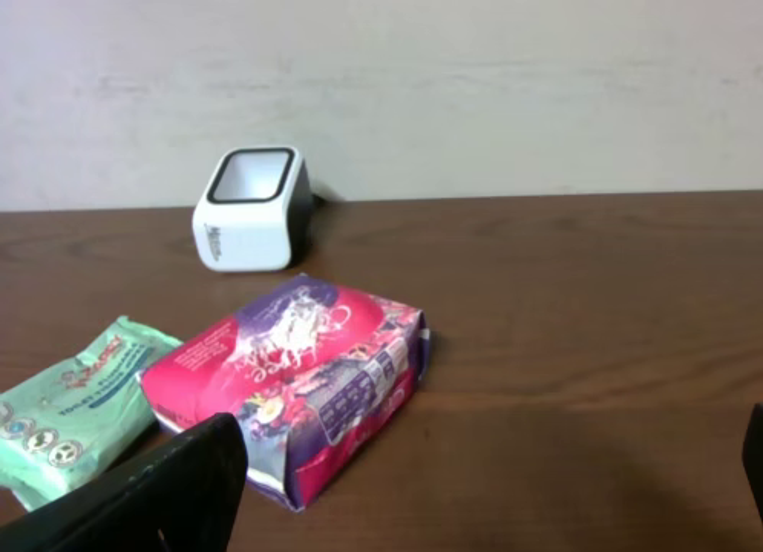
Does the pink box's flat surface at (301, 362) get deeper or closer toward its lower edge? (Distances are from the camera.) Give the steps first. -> Normal (right, down, forward): (-0.11, -0.82, -0.57)
Result: closer
